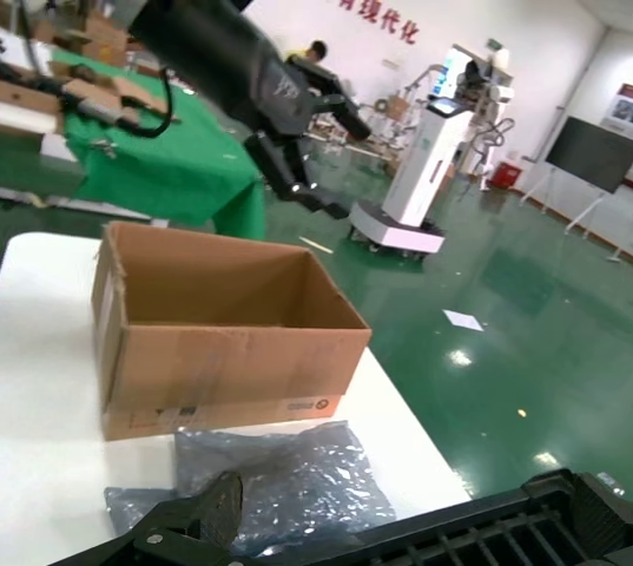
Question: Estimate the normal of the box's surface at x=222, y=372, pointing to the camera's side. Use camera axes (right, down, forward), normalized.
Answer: (0.37, 0.55, -0.75)

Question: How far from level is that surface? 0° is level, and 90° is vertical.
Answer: 89°

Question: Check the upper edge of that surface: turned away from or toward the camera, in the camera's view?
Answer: toward

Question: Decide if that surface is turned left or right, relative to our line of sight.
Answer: right

